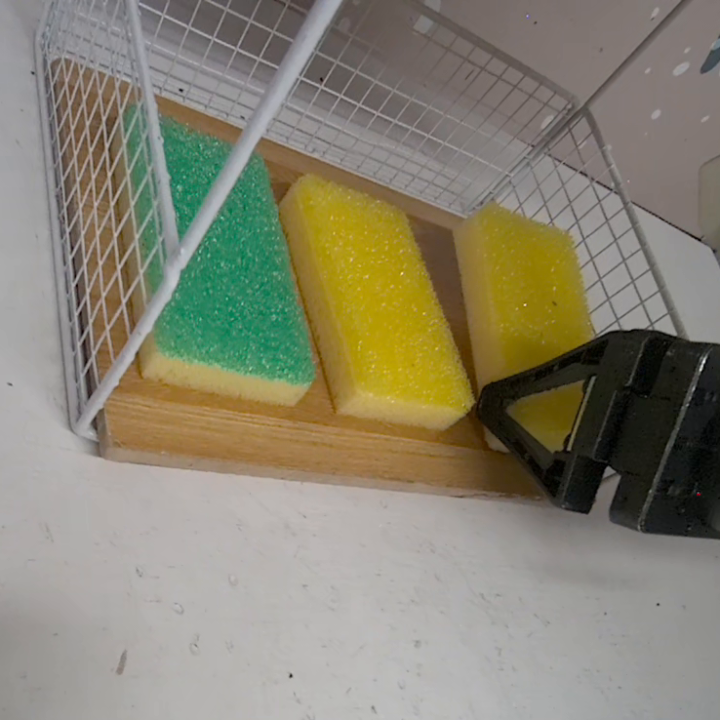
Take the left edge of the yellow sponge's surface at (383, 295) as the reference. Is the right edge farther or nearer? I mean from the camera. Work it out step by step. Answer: Normal (right, down, forward): x=0.61, y=-0.58, z=-0.54
Result: Farther
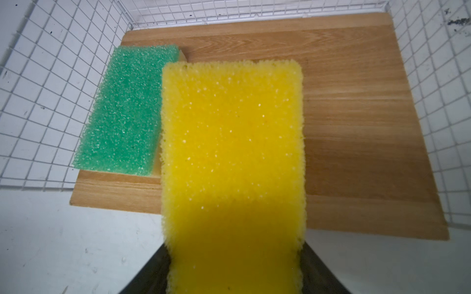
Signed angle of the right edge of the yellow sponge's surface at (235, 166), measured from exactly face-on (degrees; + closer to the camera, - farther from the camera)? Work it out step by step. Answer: Normal (right, down, forward): x=-0.04, y=-0.03, z=-1.00
Result: 2
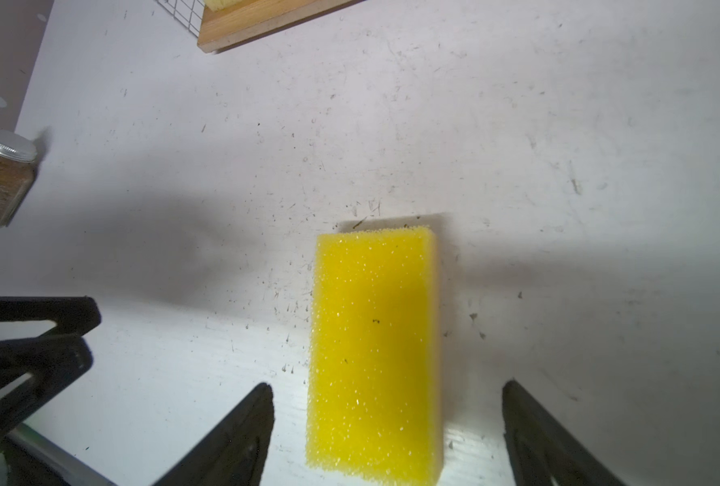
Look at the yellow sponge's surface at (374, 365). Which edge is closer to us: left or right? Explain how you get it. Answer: Normal (right, down, forward): x=-0.44, y=-0.16, z=-0.88
Result: Right
